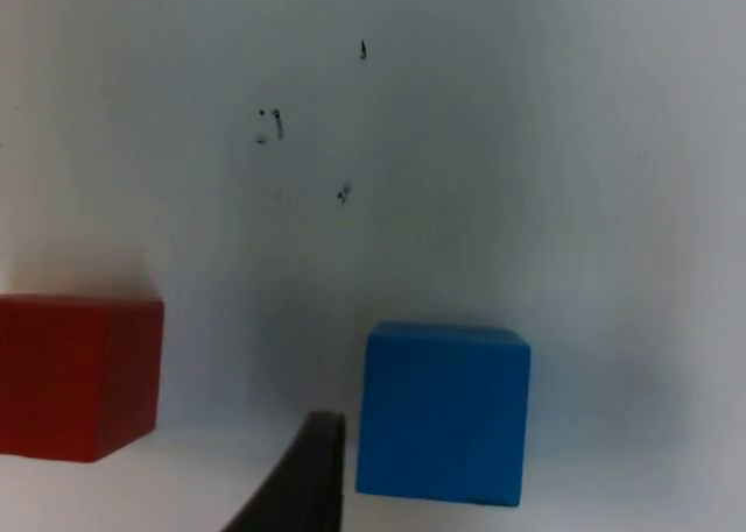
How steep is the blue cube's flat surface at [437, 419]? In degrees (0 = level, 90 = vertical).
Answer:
1°
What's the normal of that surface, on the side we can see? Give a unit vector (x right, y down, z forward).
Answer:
[-0.08, -0.05, -1.00]
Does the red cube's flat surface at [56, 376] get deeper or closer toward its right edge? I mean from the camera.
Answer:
closer
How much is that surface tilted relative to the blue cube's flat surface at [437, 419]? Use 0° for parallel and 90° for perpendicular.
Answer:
0°
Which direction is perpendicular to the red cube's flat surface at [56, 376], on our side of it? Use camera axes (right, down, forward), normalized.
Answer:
[-0.07, -0.05, -1.00]
